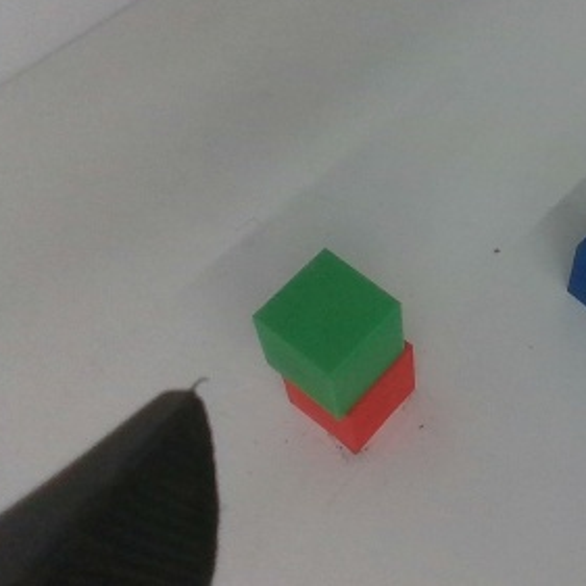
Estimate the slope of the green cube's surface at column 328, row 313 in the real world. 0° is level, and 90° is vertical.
6 degrees
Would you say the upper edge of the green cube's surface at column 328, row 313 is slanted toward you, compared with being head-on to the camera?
nope
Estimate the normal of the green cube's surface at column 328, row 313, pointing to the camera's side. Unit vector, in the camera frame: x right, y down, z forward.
(-0.15, -0.42, -0.89)
